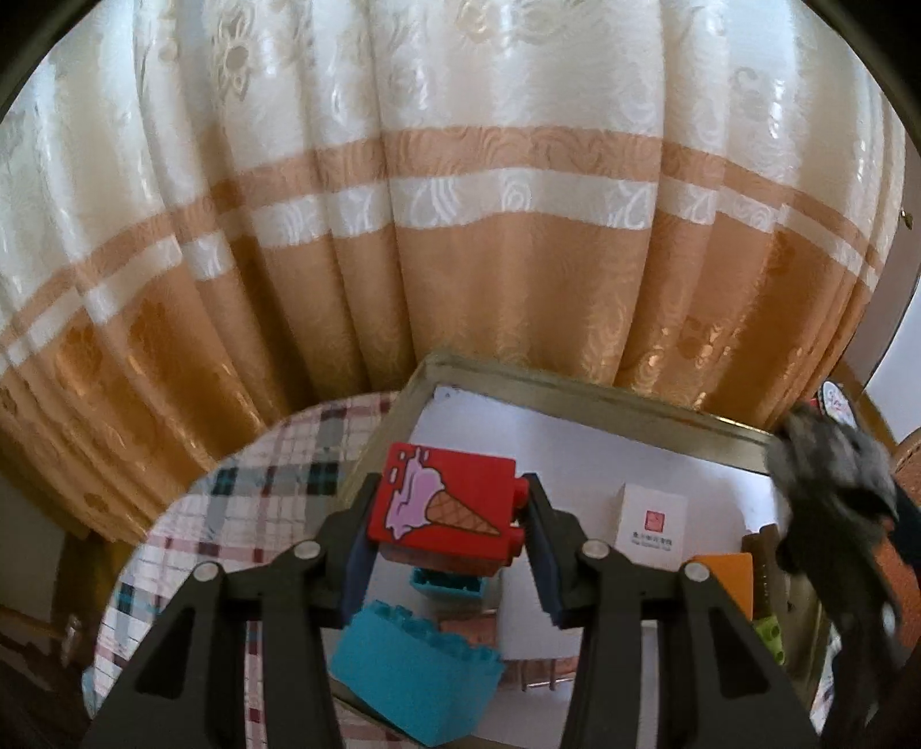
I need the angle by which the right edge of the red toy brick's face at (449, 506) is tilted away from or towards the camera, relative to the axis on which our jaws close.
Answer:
2 degrees towards the camera
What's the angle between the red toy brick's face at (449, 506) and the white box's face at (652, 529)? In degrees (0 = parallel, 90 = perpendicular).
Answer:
5 degrees
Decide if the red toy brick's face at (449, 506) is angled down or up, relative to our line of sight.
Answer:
up
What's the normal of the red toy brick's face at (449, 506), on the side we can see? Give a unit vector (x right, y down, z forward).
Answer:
(0.00, -0.67, -0.75)
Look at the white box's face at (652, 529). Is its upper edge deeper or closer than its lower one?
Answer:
deeper
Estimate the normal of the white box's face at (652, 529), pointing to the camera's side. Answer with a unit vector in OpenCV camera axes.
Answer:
(-0.09, -0.69, -0.72)
